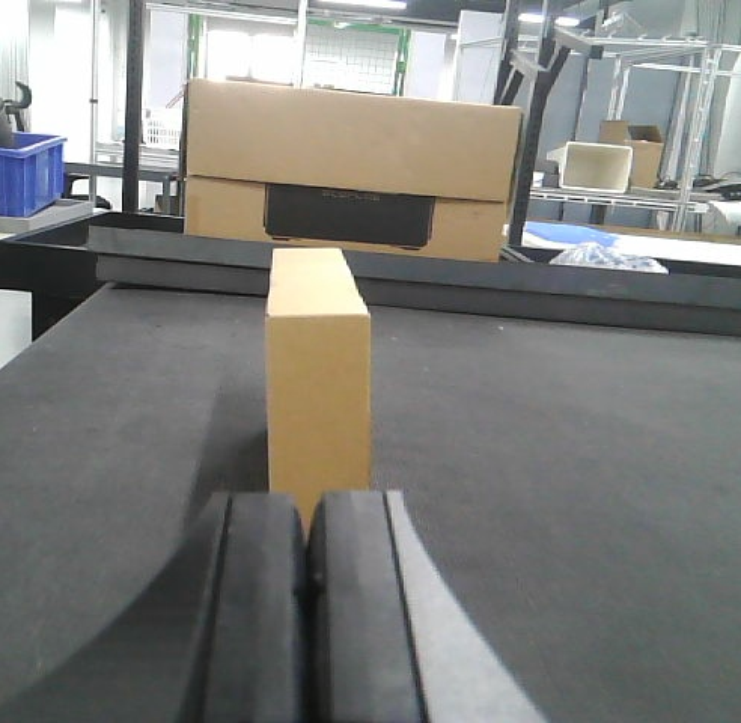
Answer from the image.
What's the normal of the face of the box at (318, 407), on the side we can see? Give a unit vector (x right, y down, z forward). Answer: x=0.17, y=0.33, z=-0.93
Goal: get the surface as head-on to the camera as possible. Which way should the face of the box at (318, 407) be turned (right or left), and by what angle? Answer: Turn it left by 6 deg
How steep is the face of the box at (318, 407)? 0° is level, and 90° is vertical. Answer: 89 deg
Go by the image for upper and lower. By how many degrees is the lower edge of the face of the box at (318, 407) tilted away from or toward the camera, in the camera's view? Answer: Away by 23 deg
